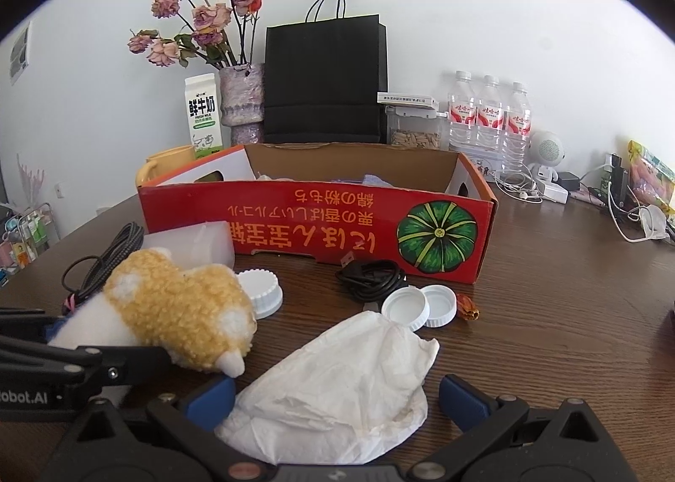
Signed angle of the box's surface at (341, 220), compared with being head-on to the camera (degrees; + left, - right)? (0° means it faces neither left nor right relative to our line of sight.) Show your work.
Normal (right, down, forward): (-0.25, 0.46, -0.85)
Result: 15

